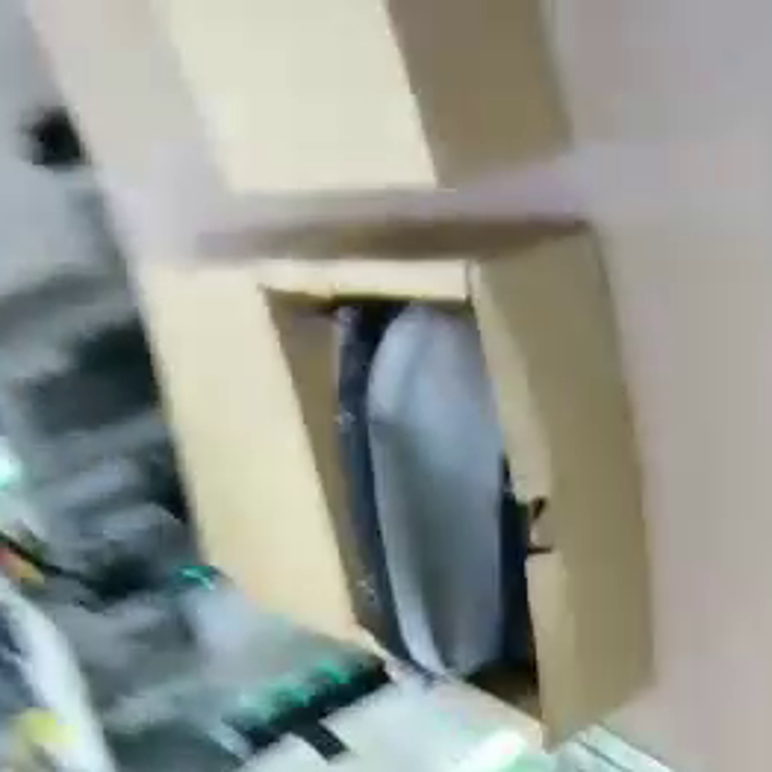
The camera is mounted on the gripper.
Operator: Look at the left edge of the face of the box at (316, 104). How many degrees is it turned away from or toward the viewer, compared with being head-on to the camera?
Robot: 53 degrees away.
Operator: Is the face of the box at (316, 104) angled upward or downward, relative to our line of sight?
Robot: Down.
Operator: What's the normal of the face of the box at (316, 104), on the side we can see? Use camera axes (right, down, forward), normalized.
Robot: (-0.76, 0.34, -0.55)
